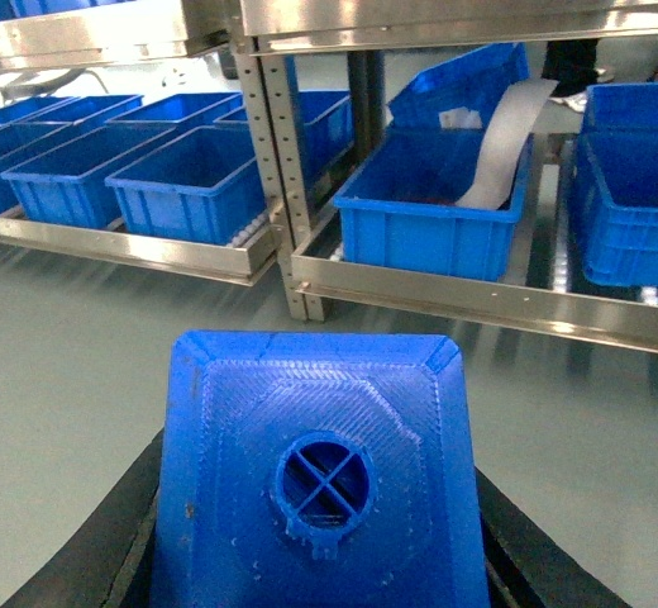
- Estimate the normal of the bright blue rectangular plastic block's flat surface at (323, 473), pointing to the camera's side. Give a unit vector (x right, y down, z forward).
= x=0.07, y=-0.24, z=-0.97
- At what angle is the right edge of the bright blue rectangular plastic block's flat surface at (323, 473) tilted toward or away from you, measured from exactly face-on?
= away by 4°
